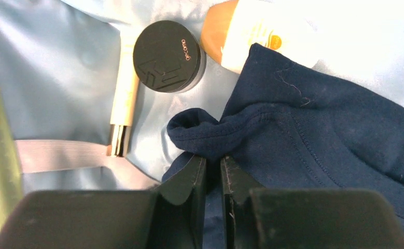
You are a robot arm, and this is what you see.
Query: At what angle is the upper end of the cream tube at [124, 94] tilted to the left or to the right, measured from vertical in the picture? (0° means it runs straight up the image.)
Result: 5° right
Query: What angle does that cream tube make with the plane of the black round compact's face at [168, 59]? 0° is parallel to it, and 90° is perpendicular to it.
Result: 16°
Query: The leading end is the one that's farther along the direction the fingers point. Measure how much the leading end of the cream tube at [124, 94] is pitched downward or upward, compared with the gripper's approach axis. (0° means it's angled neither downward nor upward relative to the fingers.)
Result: 30° up
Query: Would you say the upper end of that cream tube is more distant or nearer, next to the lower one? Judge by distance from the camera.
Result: more distant
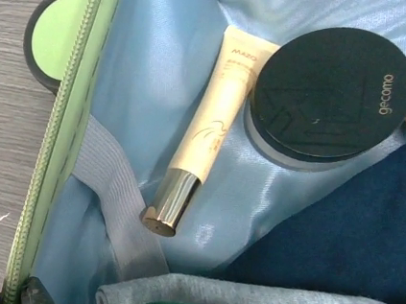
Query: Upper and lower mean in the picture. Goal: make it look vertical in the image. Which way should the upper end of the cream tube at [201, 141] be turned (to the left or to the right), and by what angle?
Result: turn it 26° left
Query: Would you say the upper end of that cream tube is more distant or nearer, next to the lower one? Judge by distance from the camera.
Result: more distant
